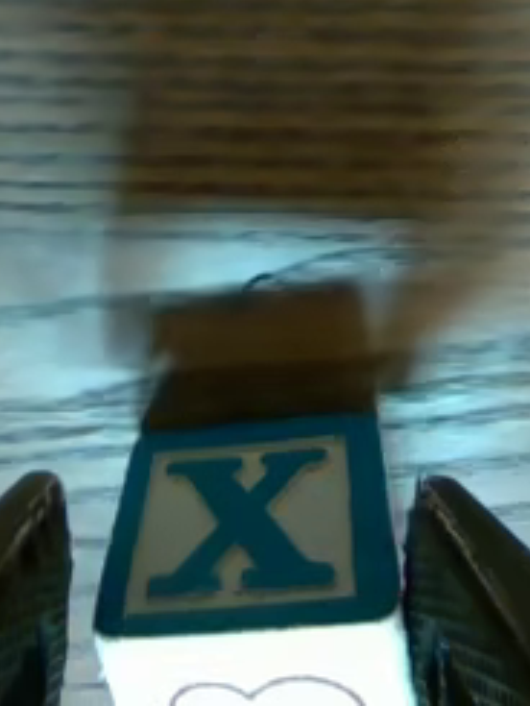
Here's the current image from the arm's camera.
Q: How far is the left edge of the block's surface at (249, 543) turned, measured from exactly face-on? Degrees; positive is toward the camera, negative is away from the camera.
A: -11
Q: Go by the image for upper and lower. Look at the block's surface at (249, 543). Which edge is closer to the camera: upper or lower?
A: Lower
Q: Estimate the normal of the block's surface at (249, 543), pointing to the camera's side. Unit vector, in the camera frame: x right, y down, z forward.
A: [-0.14, -0.79, -0.60]
